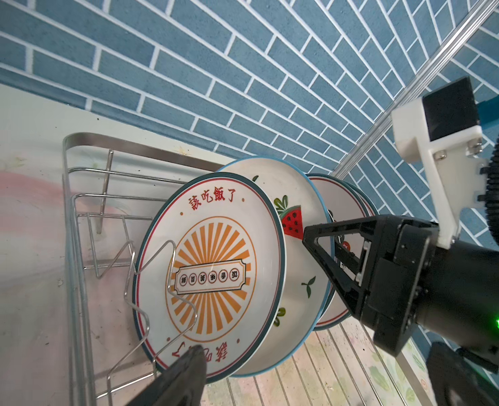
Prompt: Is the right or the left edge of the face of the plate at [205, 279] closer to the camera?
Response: Right

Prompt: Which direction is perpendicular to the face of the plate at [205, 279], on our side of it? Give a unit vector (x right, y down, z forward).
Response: [-0.59, -0.31, -0.75]

